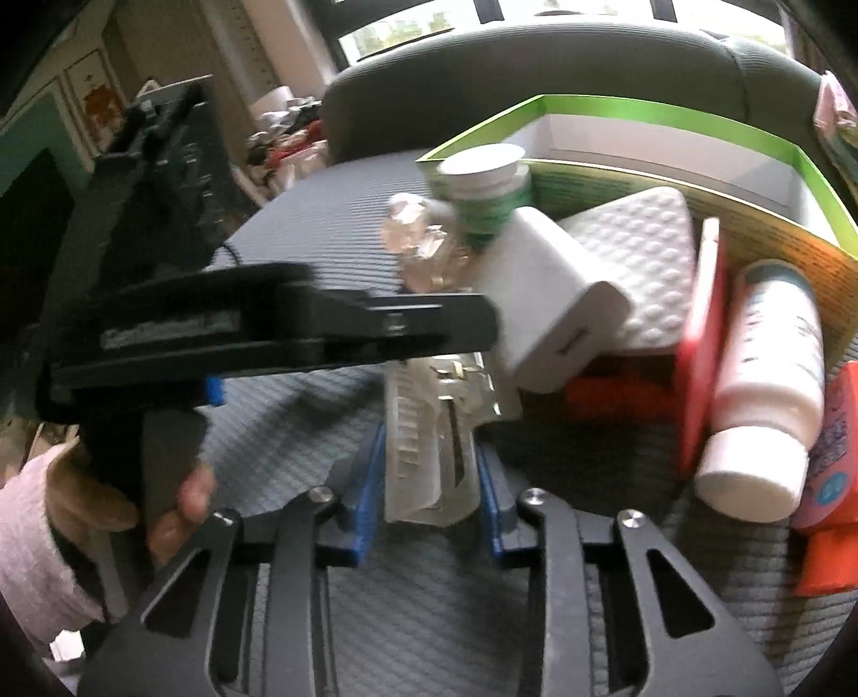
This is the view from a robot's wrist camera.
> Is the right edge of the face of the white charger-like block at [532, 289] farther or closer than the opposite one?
closer
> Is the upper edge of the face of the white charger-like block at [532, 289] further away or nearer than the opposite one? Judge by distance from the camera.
further away
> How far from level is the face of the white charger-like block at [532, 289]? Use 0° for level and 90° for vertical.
44°
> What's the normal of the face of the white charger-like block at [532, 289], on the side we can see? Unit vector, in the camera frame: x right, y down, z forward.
x=-0.87, y=-0.25, z=-0.42
